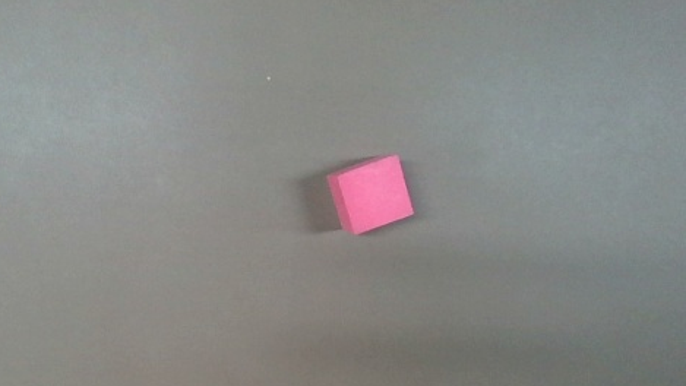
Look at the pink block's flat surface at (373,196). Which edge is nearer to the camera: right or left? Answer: left
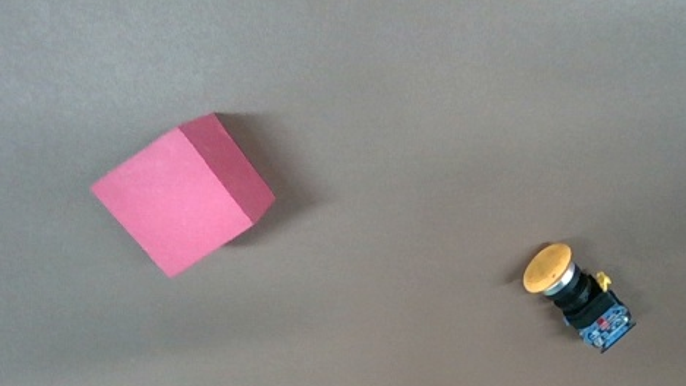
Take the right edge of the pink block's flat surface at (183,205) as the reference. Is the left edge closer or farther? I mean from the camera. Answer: farther
